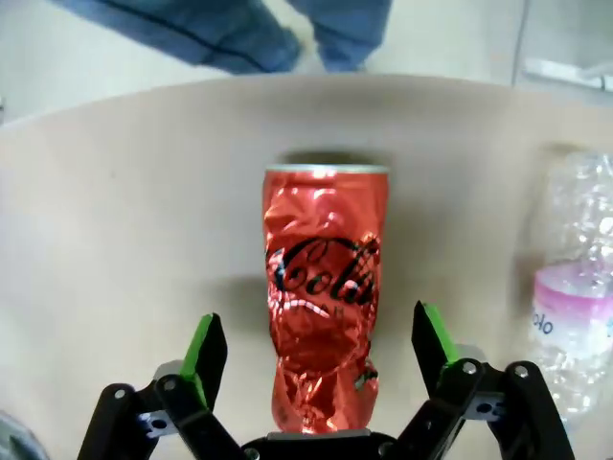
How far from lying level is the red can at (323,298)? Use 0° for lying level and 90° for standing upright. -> 1°.
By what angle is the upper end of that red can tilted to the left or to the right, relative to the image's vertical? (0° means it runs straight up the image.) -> To the right by 1°.
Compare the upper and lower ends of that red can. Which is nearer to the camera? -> The upper end.
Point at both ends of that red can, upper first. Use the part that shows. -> (323,163) and (321,433)
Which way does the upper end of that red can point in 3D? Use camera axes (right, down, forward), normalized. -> [-0.01, -0.98, -0.20]
